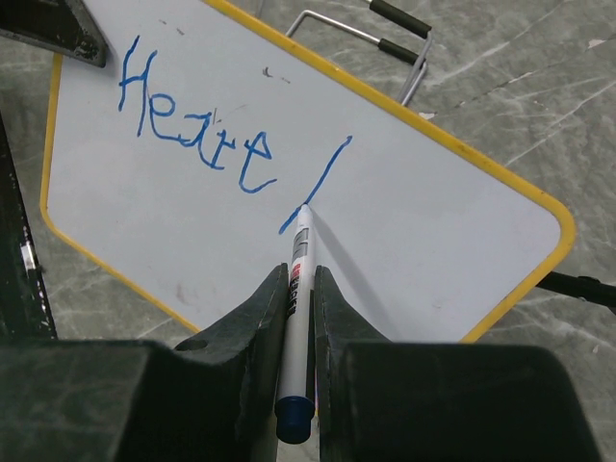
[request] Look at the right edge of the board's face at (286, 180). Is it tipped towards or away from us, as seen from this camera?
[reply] towards
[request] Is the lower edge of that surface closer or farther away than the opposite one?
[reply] farther away
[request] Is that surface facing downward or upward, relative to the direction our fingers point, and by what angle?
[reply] 28 deg up
